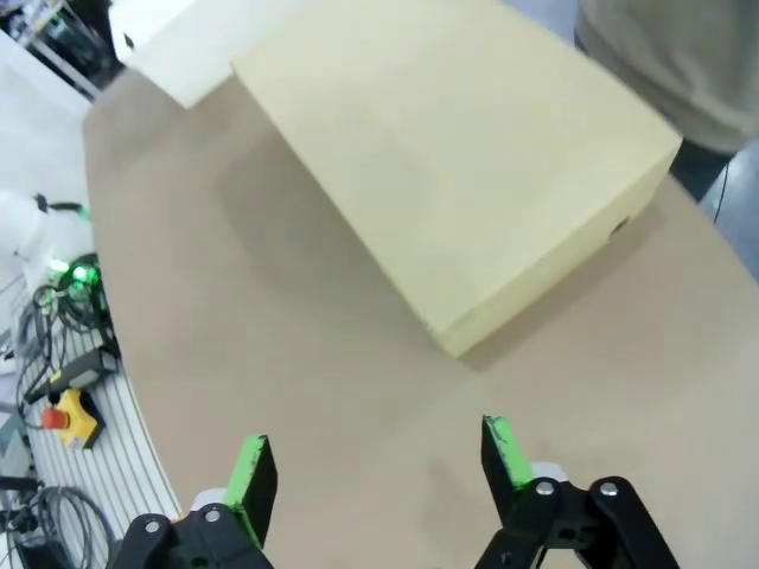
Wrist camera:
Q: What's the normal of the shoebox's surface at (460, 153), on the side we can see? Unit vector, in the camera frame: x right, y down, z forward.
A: [-0.28, -0.28, -0.92]
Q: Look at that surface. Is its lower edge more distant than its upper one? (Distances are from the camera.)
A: No.
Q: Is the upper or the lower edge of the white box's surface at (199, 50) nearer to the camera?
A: Upper.
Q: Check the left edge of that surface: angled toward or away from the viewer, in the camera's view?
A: Toward.
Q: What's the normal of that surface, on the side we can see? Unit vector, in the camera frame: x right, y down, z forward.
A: [0.54, 0.78, -0.31]
